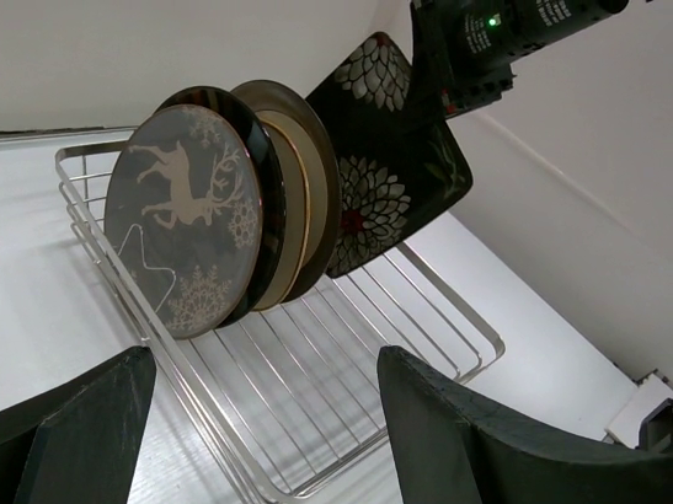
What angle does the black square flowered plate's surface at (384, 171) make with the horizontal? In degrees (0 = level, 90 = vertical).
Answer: 82°
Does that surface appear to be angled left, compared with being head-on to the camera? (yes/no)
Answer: yes
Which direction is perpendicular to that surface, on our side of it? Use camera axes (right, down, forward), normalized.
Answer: (-0.59, 0.16, -0.79)
